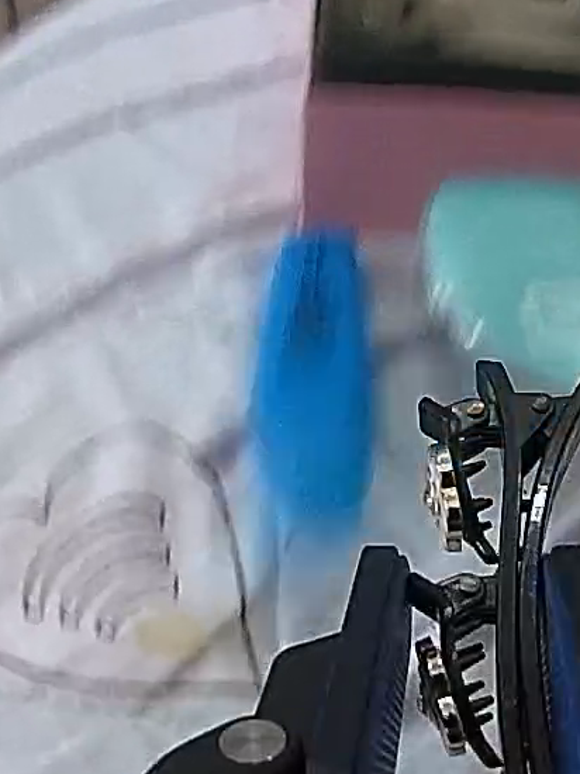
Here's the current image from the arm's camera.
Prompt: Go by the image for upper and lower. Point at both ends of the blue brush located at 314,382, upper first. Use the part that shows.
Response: 311,228 and 319,536

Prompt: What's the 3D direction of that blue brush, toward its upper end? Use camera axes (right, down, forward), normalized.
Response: (-0.01, -0.85, 0.53)

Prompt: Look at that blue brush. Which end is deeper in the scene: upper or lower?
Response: Upper.

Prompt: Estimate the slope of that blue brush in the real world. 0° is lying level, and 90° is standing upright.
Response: 8 degrees.

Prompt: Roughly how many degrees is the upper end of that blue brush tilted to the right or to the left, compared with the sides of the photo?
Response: Left by 2 degrees.

